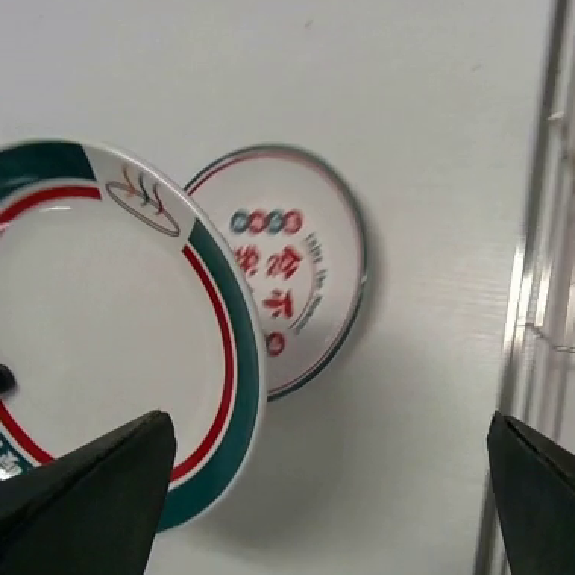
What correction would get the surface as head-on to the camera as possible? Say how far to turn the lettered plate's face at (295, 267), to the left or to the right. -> Turn it to the right by 31 degrees.
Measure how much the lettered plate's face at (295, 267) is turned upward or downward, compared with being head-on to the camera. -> Upward by 14 degrees.
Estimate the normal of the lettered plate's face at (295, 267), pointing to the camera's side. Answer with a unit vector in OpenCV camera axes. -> [-0.51, -0.18, -0.84]
